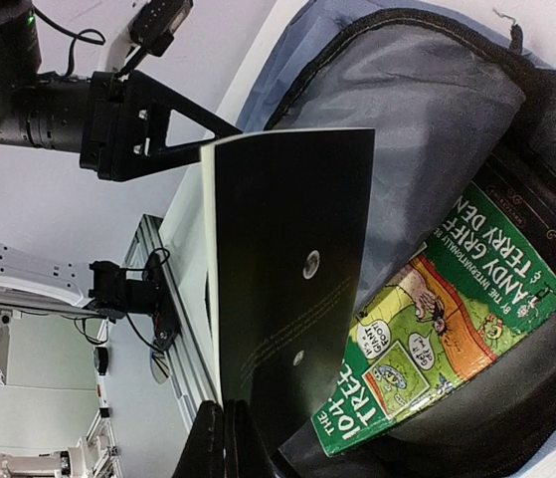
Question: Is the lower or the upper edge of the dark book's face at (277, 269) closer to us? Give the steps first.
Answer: Normal (right, down, forward): [0.81, 0.25, -0.53]
Result: upper

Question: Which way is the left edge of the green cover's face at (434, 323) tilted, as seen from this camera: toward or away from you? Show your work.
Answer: Normal (right, down, forward): [-0.77, -0.19, -0.61]
Result: away

